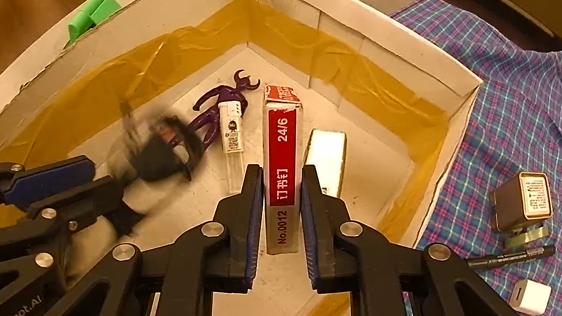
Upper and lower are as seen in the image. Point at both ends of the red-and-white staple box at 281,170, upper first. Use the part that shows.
281,84 and 282,255
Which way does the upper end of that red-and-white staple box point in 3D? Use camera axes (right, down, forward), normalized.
(-0.01, -0.92, -0.40)
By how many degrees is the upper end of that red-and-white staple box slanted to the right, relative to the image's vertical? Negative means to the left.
0
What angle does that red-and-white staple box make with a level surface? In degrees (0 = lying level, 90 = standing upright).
47 degrees
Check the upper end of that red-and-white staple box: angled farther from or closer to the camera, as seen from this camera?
closer to the camera
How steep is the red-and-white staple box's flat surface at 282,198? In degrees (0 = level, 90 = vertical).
48 degrees
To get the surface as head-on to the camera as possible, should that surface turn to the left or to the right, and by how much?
turn it to the left by 7 degrees
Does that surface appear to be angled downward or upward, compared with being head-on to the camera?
downward
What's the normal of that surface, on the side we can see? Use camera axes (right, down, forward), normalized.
(0.10, 0.41, -0.91)
